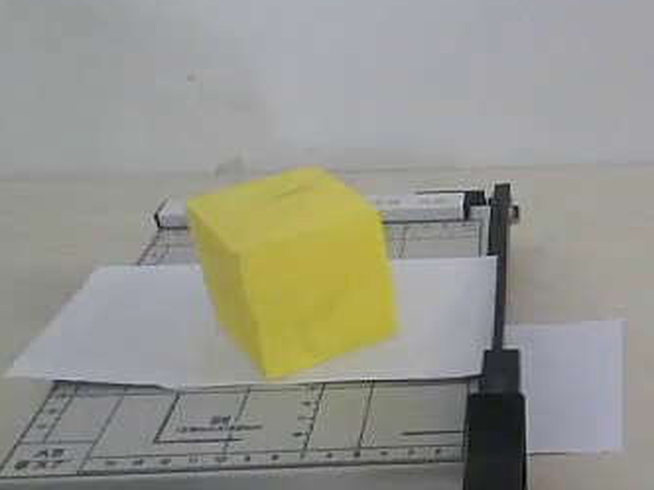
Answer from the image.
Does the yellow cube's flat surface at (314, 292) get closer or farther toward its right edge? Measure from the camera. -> Farther.
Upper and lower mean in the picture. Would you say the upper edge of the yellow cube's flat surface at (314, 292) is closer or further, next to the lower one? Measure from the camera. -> Closer.
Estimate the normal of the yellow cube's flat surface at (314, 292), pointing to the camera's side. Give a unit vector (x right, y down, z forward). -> x=0.40, y=0.36, z=-0.84
